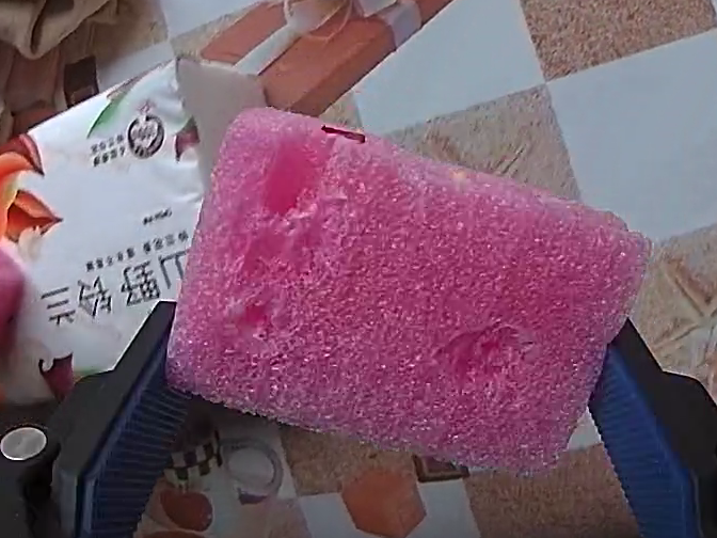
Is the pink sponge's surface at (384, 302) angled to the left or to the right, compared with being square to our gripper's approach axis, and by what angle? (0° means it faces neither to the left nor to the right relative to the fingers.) 2 degrees to the right
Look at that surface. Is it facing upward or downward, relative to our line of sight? downward
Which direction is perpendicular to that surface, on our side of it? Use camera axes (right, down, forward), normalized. (-0.01, 0.18, -0.98)
